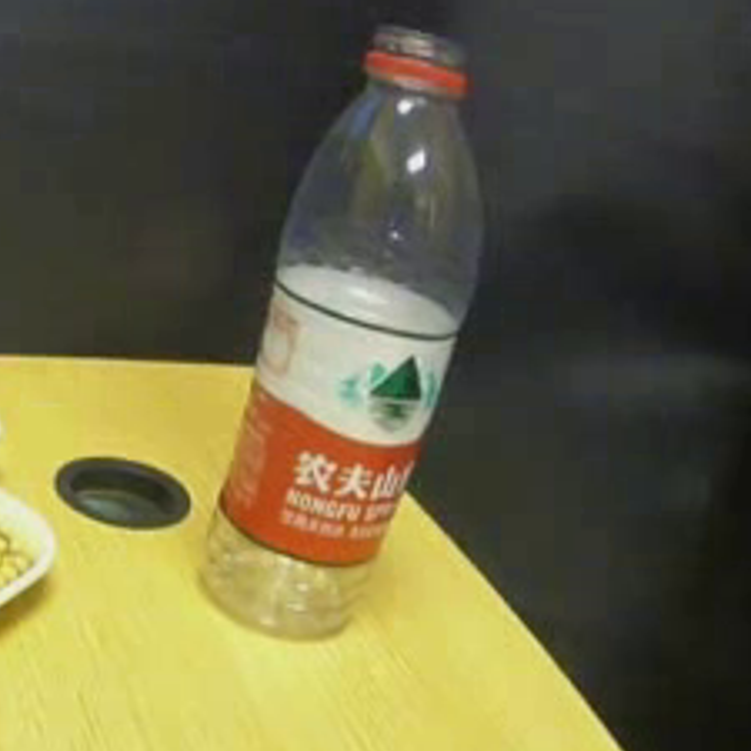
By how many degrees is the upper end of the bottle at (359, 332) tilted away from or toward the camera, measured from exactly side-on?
Toward by 6°
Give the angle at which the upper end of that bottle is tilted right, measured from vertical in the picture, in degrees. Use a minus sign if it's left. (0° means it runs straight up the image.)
16
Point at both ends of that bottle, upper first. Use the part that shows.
(420, 33) and (255, 627)
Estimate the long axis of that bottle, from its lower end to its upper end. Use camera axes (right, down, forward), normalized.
[0.30, -0.94, -0.14]
